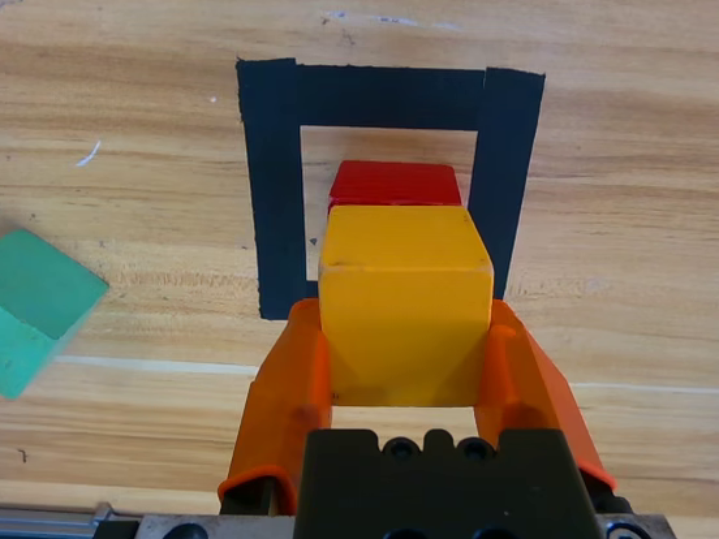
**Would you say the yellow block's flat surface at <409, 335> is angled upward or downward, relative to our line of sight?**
downward

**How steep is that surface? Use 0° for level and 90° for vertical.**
4 deg

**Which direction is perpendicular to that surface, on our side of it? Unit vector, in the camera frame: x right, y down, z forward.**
x=-0.03, y=0.42, z=-0.91

